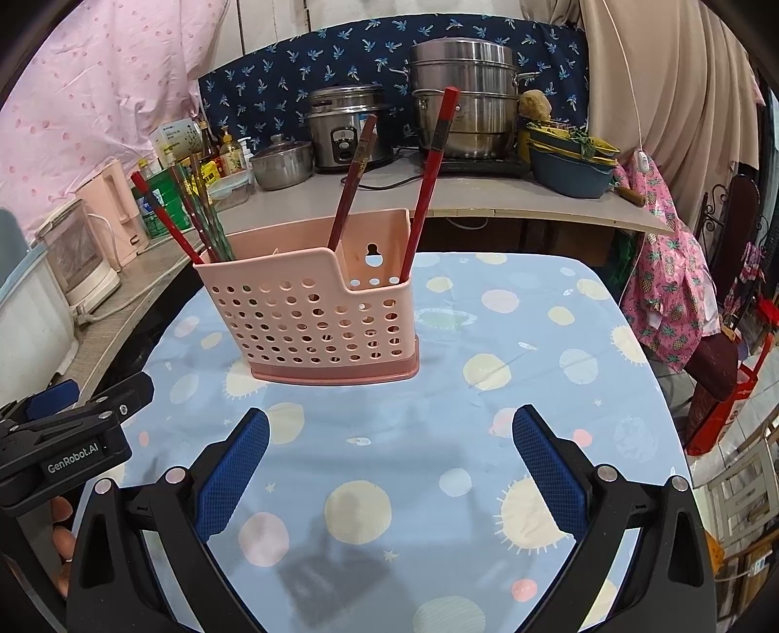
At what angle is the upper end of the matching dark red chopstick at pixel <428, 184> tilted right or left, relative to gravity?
16° right
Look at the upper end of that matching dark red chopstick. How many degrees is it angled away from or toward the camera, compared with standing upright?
6° toward
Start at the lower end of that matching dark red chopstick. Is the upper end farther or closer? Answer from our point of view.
closer
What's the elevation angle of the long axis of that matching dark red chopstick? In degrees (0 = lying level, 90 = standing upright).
73°
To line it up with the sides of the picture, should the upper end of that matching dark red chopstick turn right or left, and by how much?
turn it 14° left
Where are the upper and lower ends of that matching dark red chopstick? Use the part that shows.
<453, 87> and <402, 283>
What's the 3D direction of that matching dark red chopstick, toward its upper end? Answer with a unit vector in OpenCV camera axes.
(0.16, -0.66, -0.73)
